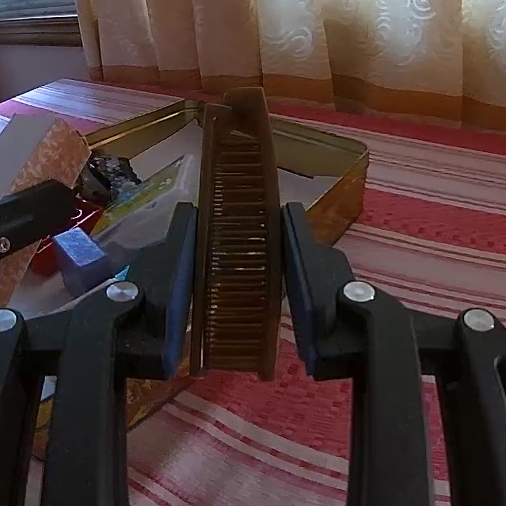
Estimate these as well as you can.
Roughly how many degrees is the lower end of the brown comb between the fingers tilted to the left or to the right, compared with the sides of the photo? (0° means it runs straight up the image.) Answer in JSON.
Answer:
{"direction": "left", "degrees": 1}
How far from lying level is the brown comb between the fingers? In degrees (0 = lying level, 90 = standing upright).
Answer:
30 degrees
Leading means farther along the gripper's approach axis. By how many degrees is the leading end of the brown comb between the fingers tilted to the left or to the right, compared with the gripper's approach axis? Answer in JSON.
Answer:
{"direction": "right", "degrees": 1}
